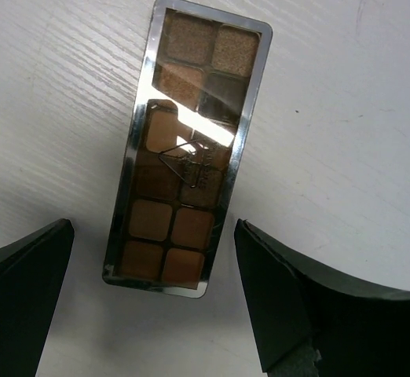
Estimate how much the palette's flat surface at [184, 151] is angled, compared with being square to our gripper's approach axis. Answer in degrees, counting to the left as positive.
-4
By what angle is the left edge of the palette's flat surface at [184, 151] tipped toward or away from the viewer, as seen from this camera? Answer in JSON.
{"direction": "toward", "degrees": 7}
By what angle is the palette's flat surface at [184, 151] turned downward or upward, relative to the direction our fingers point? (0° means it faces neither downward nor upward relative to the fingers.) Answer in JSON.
{"direction": "up", "degrees": 39}
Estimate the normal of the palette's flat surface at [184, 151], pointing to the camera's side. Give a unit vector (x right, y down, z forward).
x=0.18, y=0.20, z=-0.96
